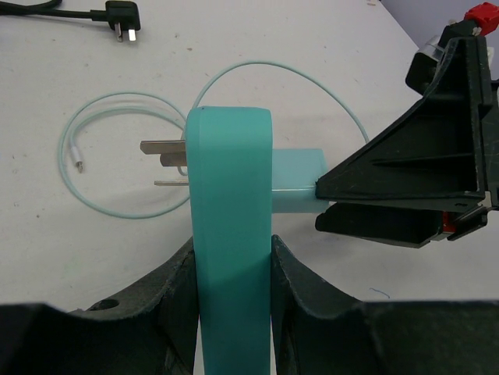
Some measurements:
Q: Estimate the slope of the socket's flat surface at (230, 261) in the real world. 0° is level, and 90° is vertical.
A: 50°
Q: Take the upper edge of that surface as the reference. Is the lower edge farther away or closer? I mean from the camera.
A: Farther away
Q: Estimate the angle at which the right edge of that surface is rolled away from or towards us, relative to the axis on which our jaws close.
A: Away by 5°
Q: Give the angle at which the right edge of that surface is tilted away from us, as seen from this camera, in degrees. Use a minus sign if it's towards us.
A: 2
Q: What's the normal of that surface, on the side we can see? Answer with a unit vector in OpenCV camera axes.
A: (0.09, 0.30, -0.95)
